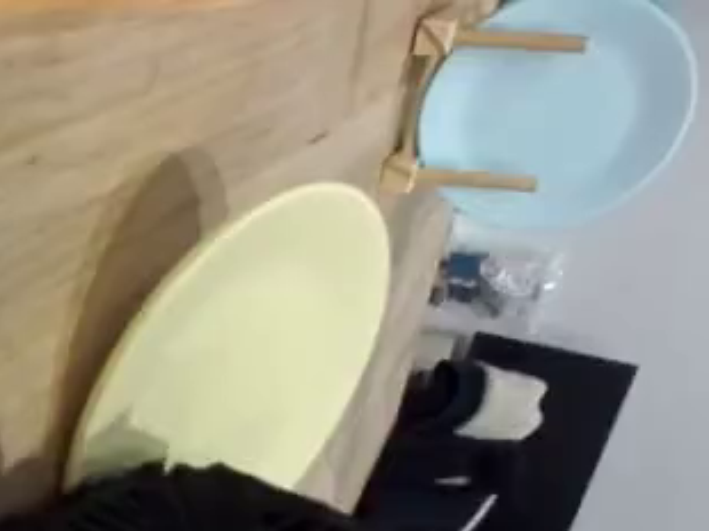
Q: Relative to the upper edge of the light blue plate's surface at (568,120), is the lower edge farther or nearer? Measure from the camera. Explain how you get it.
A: Normal (right, down, forward): [-0.09, 0.27, -0.96]
Result: Farther
